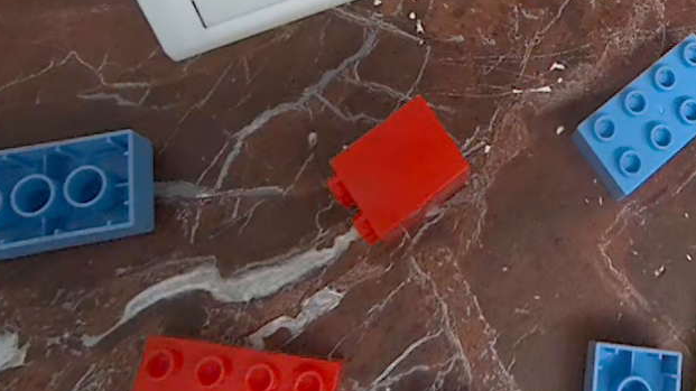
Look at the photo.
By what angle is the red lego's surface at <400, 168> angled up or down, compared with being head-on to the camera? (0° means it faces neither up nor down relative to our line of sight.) 9° up
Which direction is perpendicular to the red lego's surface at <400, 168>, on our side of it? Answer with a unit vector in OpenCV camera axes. (-0.14, -0.13, -0.98)
